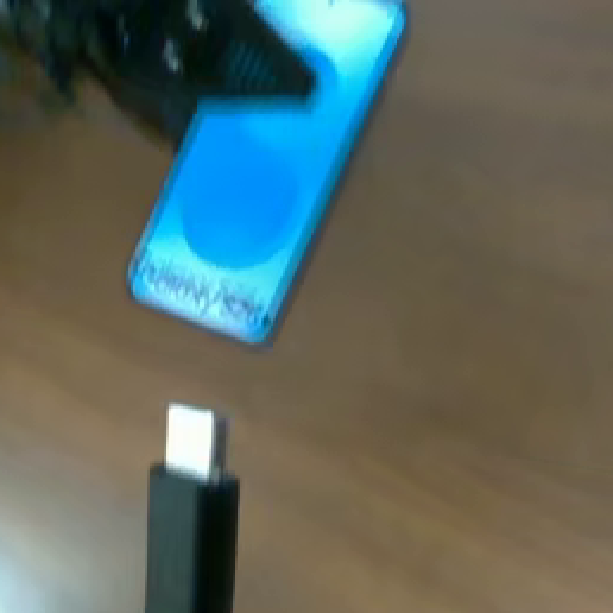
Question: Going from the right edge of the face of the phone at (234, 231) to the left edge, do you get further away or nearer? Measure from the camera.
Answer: Further away

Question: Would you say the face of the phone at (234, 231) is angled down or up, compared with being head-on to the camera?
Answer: Up

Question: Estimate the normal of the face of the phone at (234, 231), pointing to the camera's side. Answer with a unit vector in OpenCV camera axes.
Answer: (-0.19, -0.26, -0.95)

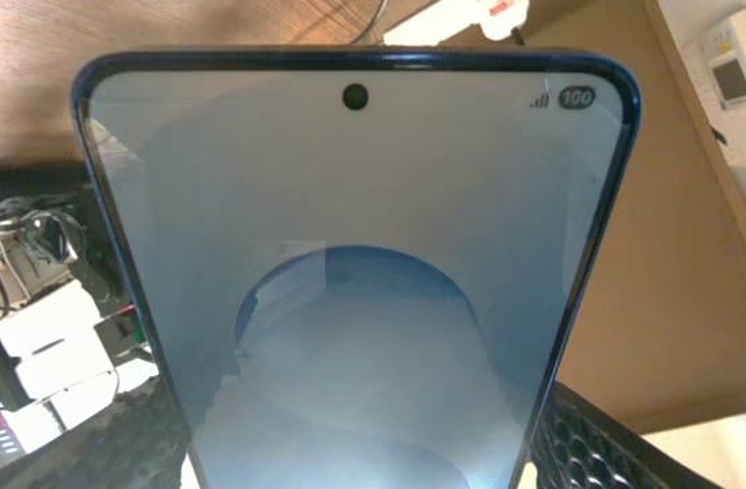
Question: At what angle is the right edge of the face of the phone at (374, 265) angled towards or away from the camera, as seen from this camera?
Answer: 1° away from the camera

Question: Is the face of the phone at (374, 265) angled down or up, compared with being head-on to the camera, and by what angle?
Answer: 31° down

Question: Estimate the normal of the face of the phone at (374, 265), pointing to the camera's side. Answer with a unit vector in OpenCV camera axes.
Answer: (0.02, 0.47, -0.88)

